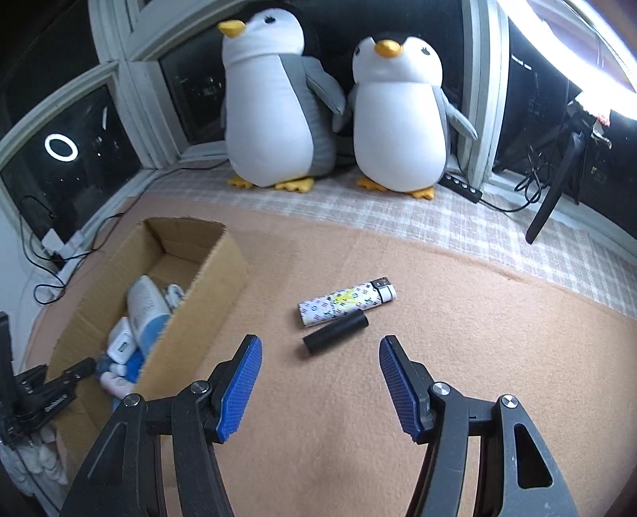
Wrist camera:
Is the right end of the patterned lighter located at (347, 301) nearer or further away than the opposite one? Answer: further away
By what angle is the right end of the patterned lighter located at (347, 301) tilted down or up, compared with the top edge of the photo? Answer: up by 19 degrees
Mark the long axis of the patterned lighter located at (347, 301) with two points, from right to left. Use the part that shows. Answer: (393, 285) and (301, 316)
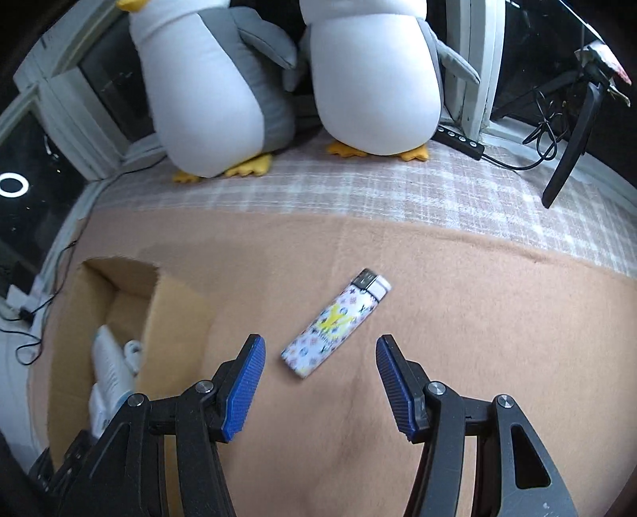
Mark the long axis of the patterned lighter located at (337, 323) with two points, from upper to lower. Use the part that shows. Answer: (381, 275) and (292, 369)
